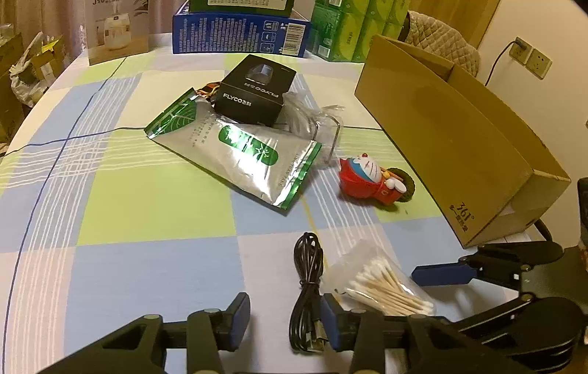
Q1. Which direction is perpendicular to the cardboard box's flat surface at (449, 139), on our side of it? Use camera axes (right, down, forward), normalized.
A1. [-0.95, 0.09, -0.30]

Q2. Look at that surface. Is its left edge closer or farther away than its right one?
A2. Farther away

